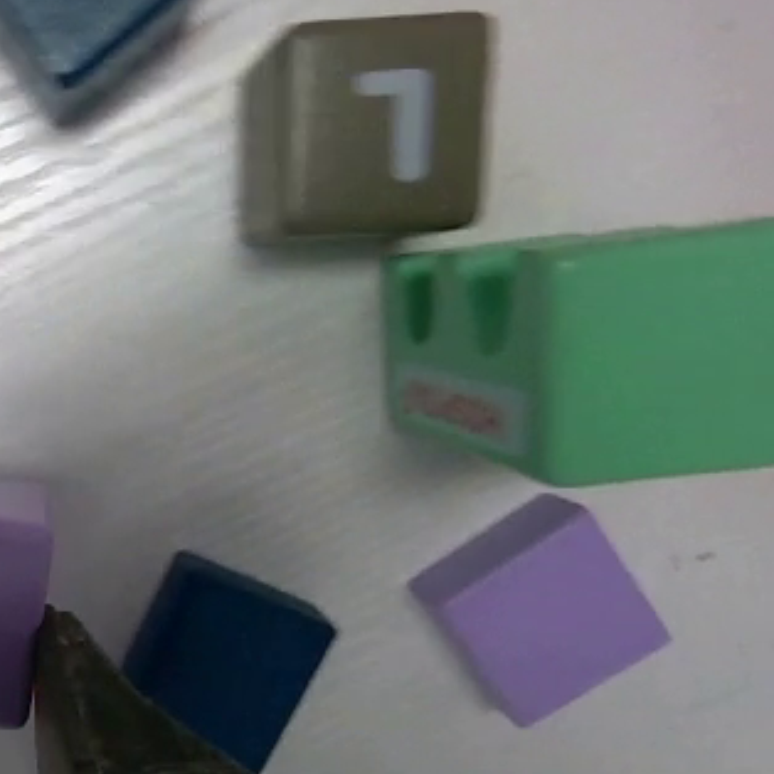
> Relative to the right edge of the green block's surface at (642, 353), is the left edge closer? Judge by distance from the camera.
Yes
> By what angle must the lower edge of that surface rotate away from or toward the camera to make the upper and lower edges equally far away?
Turn it toward the camera by 6°
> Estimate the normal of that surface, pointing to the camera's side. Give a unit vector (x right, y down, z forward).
[0.32, 0.10, -0.94]
